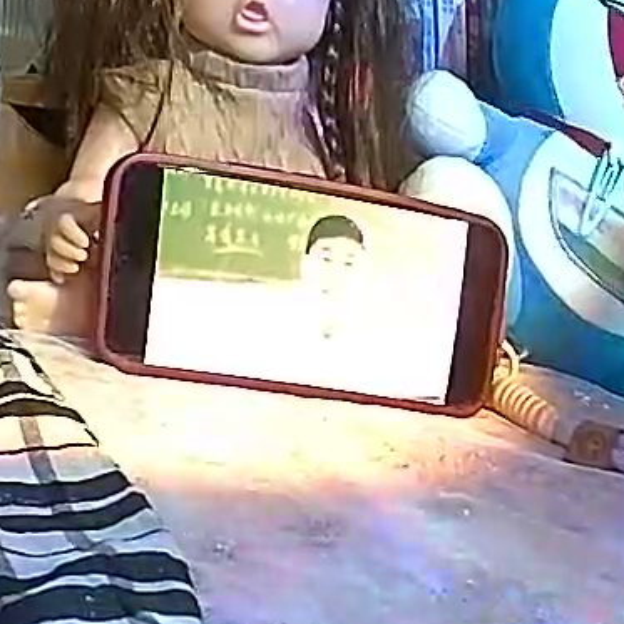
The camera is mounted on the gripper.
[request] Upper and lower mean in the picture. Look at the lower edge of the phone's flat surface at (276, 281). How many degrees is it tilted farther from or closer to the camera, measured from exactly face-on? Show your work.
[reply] Normal (right, down, forward): [0.38, 0.08, -0.92]
Result: farther by 3°
